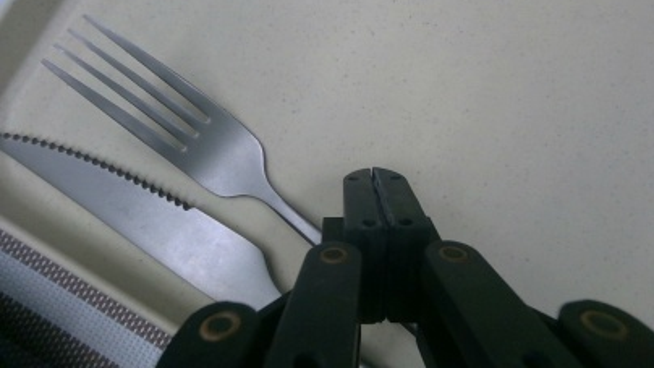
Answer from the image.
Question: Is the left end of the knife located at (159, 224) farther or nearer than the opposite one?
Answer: farther

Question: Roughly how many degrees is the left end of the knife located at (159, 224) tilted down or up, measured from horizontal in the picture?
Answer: 31 degrees up

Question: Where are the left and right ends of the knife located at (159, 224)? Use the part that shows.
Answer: (5, 130) and (278, 297)

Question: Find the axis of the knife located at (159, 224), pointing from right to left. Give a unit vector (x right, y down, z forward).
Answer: x=-0.86, y=-0.50, z=0.07

